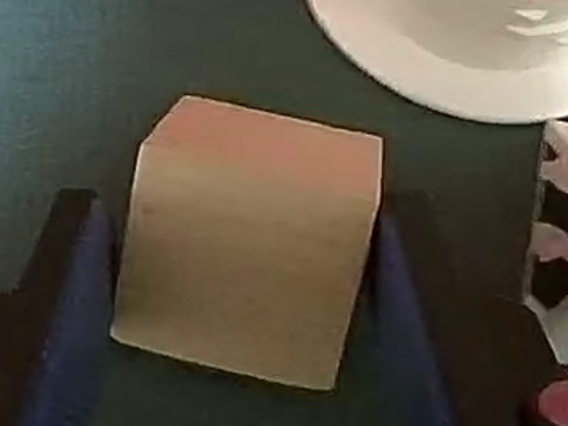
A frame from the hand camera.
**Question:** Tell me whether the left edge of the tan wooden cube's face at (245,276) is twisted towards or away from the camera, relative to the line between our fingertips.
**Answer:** Away from the camera.

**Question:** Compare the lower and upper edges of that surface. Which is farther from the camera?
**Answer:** The lower edge.

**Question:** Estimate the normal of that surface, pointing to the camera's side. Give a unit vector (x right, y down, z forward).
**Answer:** [-0.11, 0.47, -0.88]

